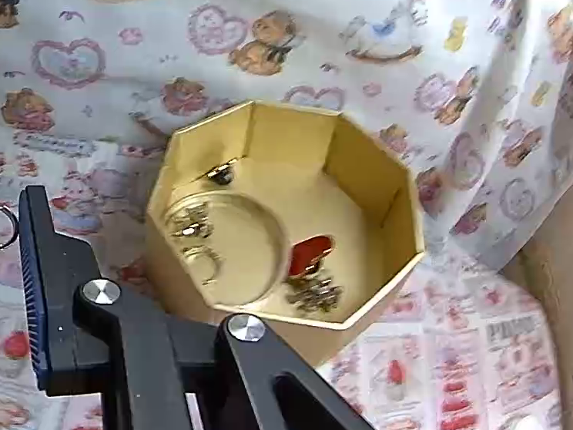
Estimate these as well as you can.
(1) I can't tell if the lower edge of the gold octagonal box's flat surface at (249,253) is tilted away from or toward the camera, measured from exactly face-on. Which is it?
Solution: Toward
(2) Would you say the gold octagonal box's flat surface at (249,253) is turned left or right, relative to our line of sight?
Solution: Right
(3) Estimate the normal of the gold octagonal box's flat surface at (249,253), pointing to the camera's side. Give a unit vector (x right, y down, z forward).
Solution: x=0.27, y=-0.64, z=-0.72
